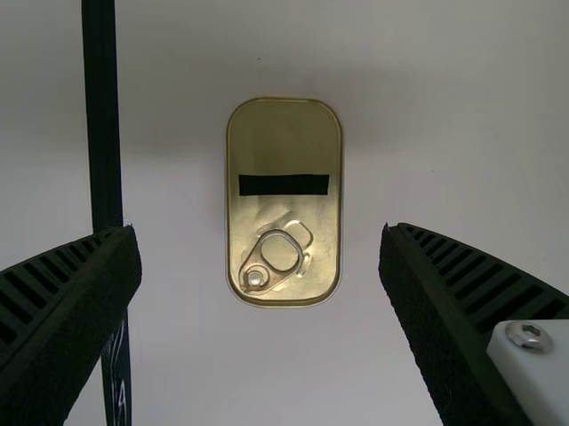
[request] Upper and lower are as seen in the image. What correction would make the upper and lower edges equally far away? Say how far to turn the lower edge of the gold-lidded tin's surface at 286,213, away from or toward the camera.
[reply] turn it 5 degrees toward the camera
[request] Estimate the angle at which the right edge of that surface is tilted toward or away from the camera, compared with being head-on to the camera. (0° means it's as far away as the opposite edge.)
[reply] 2 degrees away from the camera
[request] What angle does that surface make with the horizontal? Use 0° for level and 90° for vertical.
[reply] 2 degrees
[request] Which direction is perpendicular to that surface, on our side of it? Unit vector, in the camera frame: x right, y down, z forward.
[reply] x=0.03, y=0.09, z=-1.00
